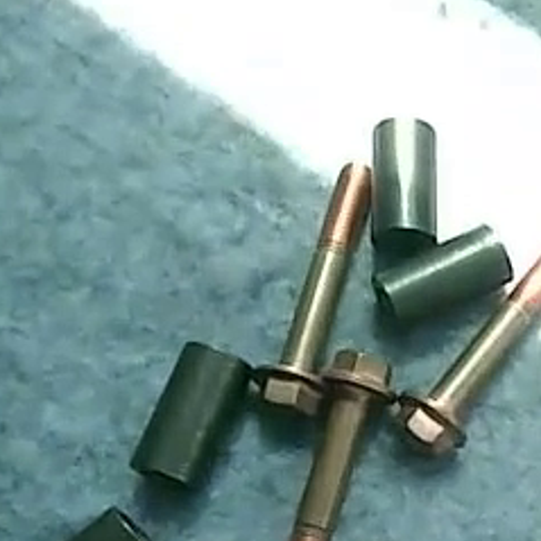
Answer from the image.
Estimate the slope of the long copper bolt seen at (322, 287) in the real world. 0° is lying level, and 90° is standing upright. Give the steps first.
Ends: upper (360, 164); lower (284, 408)
Axis, lower to upper (right, down, forward): (0.29, -0.83, 0.48)
Up: (-0.12, -0.43, -0.90)
Result: 6°
